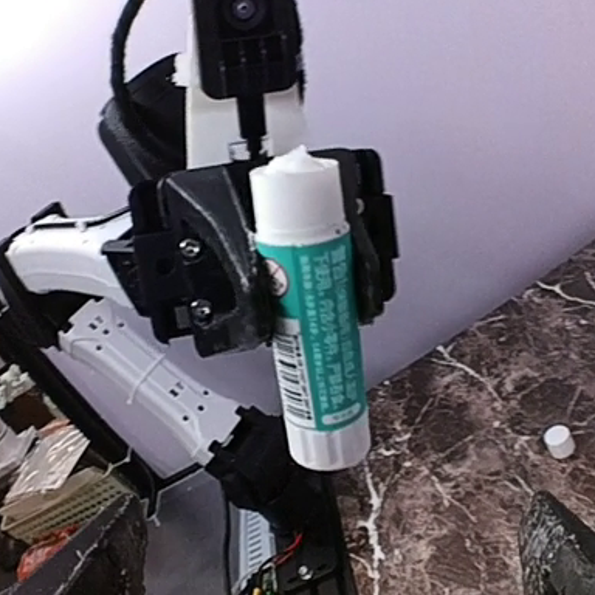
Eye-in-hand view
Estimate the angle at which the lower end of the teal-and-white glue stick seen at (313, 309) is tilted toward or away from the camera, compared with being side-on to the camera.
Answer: Away by 24 degrees.
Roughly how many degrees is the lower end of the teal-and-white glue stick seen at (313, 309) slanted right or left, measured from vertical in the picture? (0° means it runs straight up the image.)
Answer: Right by 6 degrees.
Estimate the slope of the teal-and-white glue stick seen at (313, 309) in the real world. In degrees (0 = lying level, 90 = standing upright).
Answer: 64 degrees.
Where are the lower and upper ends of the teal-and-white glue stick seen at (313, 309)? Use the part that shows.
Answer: (332, 470) and (295, 148)
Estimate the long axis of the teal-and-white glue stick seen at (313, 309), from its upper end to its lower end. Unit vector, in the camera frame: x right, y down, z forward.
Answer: x=0.11, y=0.93, z=0.34
